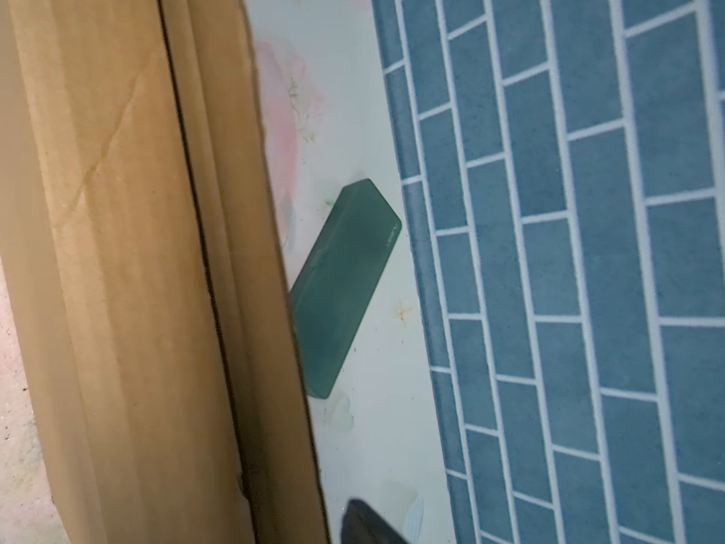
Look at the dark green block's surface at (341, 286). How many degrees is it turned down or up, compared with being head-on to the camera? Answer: 6° up
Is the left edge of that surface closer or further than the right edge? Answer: closer
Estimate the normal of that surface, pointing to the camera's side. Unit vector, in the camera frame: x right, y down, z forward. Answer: [0.76, -0.10, -0.64]
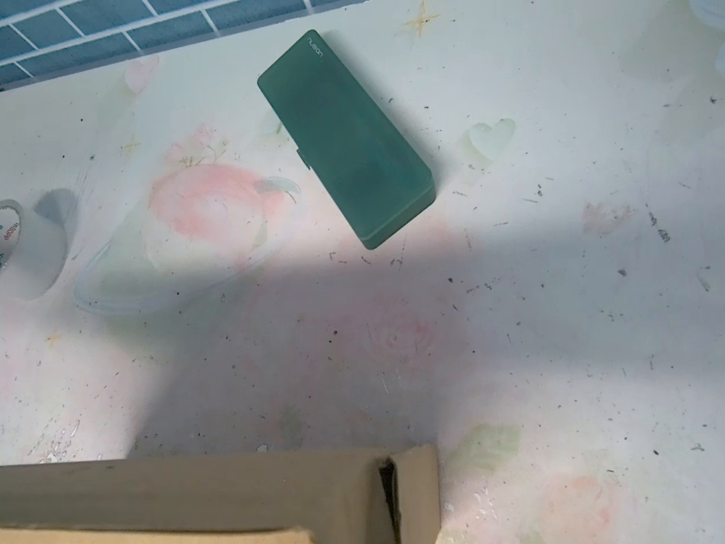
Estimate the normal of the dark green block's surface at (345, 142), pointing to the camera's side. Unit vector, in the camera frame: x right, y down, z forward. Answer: [-0.33, -0.36, -0.87]
